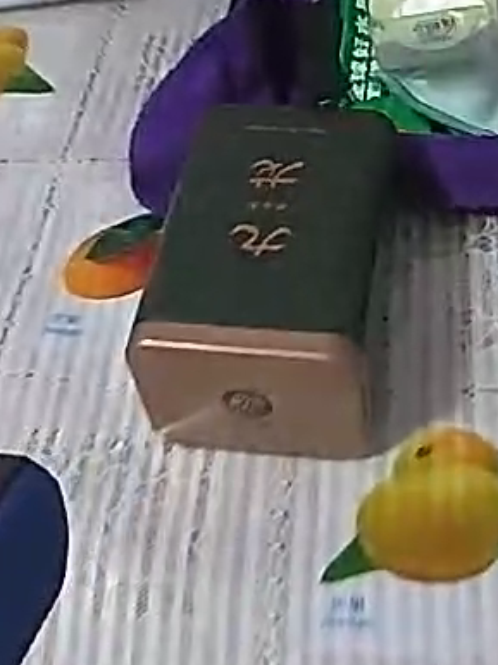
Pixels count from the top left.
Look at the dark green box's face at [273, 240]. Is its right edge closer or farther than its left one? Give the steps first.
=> Normal (right, down, forward): (-0.14, -0.60, -0.79)
Result: Closer.
